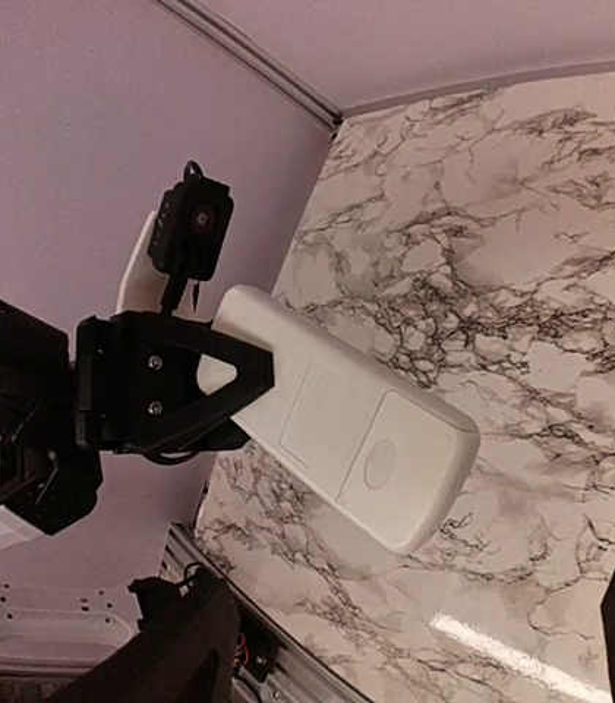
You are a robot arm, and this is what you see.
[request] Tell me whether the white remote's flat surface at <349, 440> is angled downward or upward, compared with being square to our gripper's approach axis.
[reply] upward
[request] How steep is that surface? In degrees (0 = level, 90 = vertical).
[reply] 15°
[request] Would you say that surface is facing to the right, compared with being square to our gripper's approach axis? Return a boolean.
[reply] false
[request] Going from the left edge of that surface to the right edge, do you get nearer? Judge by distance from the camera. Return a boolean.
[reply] true
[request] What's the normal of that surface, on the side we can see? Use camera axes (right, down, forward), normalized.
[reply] [-0.65, -0.10, -0.76]
